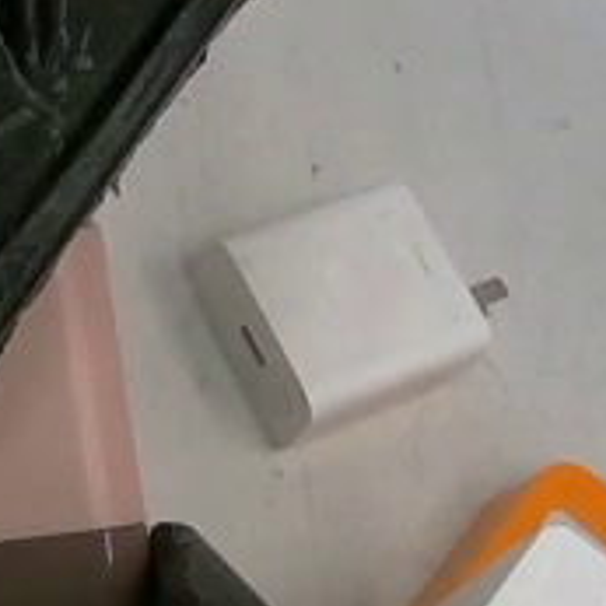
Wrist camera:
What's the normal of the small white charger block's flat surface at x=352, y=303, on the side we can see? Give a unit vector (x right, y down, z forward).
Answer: [0.30, -0.43, -0.85]
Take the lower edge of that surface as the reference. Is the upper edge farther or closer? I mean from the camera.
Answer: Farther.
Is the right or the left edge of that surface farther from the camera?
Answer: Right.
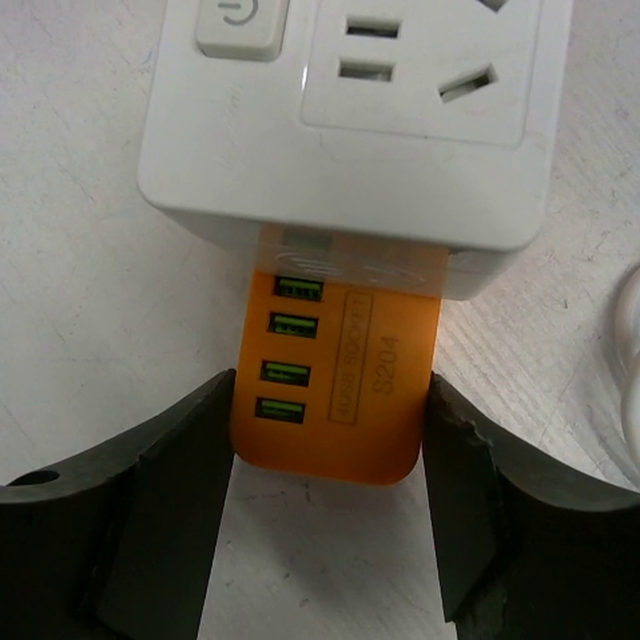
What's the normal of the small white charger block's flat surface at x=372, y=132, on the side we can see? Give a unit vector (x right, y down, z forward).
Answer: [-0.13, -0.02, -0.99]
